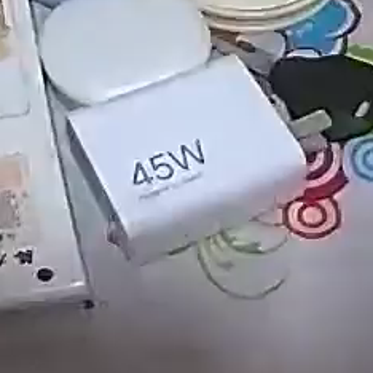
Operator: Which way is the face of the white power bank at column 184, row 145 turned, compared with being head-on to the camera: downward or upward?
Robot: upward
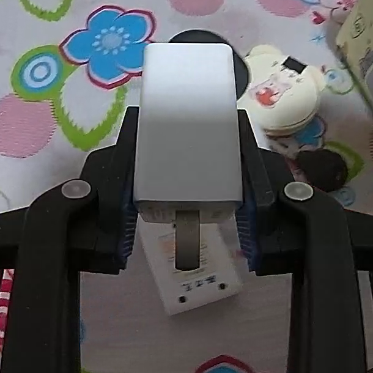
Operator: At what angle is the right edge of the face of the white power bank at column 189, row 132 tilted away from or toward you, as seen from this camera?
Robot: away from me by 1 degree
